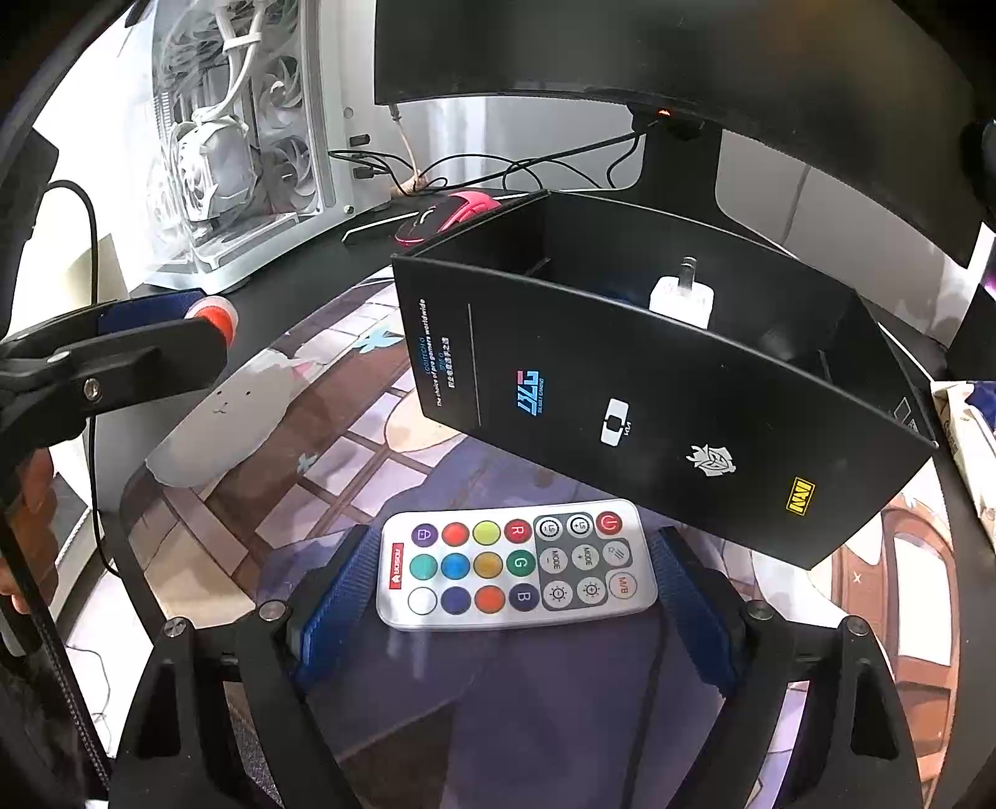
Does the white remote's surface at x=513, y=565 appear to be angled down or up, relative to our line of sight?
up
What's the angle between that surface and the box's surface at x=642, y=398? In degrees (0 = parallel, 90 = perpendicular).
88°
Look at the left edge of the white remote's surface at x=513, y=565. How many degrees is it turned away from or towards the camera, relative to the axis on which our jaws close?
0°
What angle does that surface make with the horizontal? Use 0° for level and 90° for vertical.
1°
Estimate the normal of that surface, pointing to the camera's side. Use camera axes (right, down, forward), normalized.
(-0.03, -0.71, -0.71)
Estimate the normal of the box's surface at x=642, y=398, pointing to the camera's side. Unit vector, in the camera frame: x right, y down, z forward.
(-0.50, 0.60, -0.62)
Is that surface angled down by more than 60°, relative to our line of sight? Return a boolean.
false
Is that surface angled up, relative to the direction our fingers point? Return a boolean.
false
